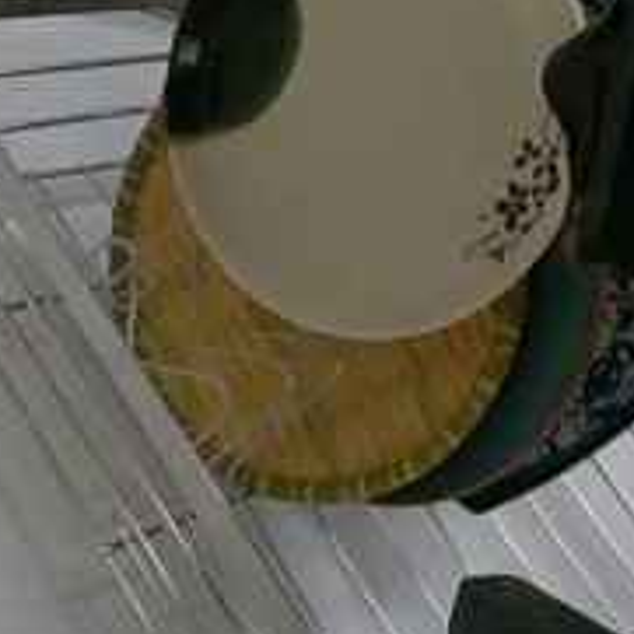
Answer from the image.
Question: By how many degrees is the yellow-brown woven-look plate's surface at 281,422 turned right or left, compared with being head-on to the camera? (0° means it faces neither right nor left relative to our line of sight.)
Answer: 29° left.

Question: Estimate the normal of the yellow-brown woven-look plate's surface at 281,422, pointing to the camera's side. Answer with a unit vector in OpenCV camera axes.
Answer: x=-0.46, y=0.00, z=-0.89

